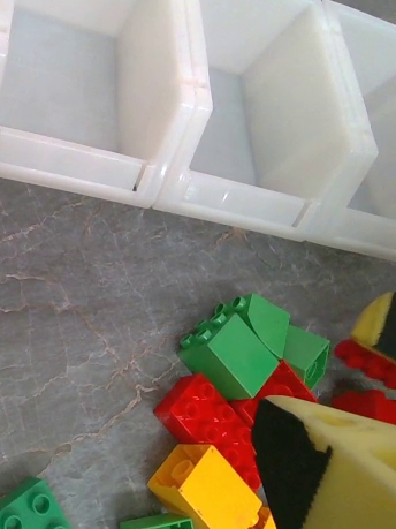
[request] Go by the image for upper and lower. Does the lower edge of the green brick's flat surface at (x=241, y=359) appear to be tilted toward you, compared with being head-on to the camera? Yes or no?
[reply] yes
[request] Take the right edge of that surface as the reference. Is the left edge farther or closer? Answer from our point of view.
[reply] closer
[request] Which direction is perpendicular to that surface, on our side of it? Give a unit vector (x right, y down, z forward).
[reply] (0.56, -0.34, -0.76)
